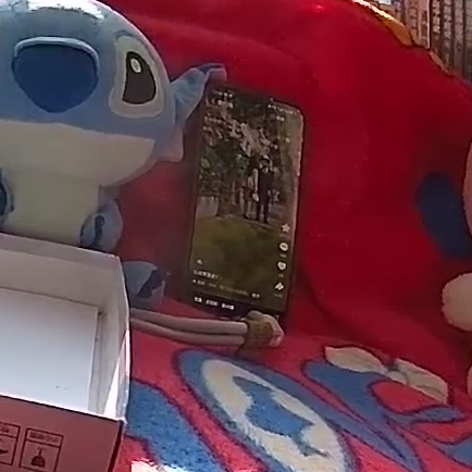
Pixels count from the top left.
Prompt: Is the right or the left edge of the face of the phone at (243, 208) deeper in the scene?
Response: The right edge.

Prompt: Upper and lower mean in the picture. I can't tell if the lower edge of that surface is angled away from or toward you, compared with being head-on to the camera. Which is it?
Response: Toward me.

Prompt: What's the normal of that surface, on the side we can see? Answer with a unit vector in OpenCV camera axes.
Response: x=0.28, y=-0.17, z=-0.94

